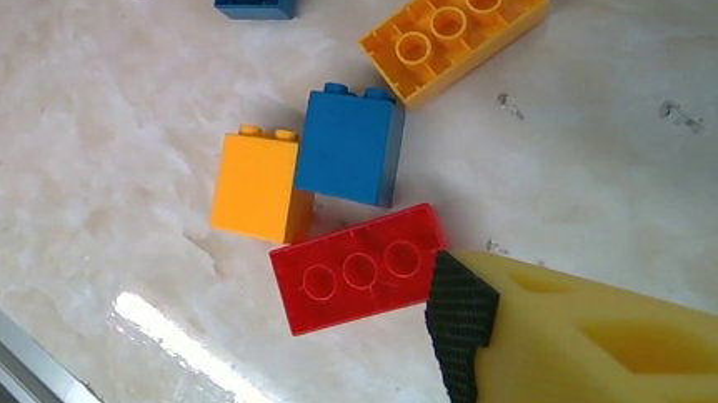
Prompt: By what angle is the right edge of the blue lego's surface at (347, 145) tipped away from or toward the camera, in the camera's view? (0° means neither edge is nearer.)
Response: 13° toward

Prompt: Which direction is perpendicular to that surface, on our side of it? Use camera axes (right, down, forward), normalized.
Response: [-0.21, -0.04, -0.98]

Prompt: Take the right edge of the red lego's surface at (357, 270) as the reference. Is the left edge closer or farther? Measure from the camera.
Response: farther

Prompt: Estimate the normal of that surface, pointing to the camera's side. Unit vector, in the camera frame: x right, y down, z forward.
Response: [-0.20, -0.03, -0.98]

